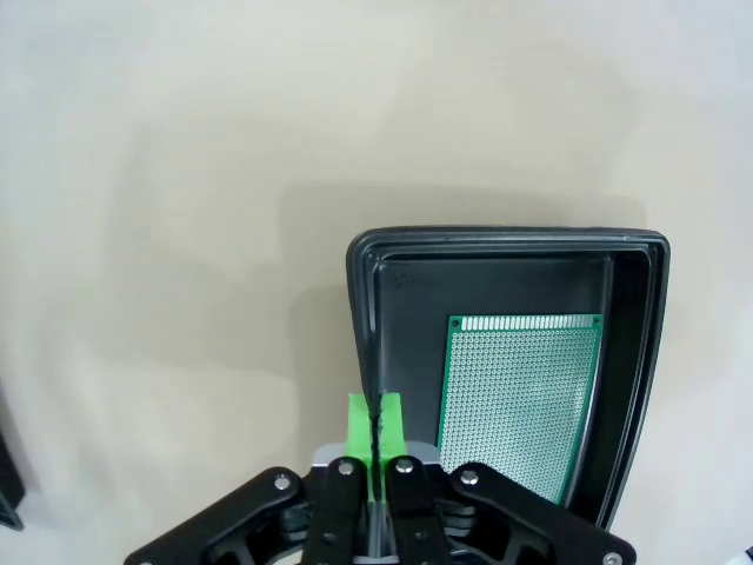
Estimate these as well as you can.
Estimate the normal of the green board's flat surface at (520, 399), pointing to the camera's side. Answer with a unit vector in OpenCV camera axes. (0.07, 0.19, -0.98)
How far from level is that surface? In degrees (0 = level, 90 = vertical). 1°
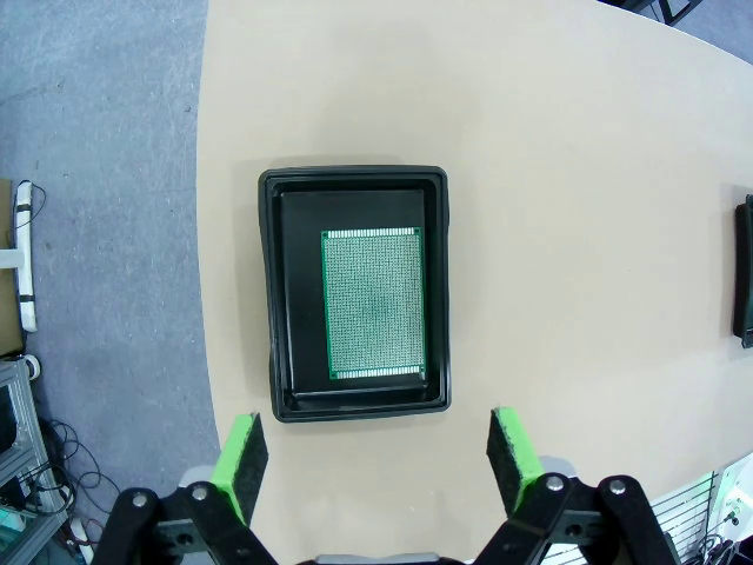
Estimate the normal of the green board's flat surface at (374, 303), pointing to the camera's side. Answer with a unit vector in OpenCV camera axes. (0.12, 0.08, -0.99)
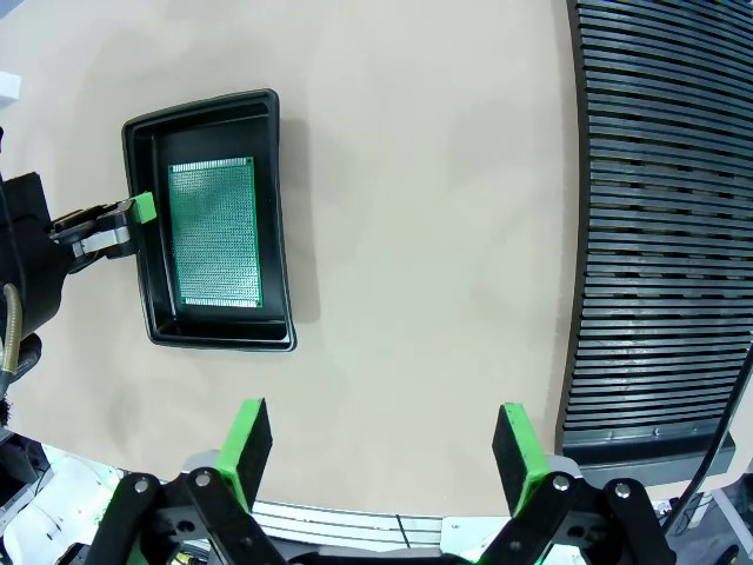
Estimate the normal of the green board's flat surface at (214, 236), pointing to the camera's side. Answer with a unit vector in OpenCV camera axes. (-0.13, 0.26, -0.96)
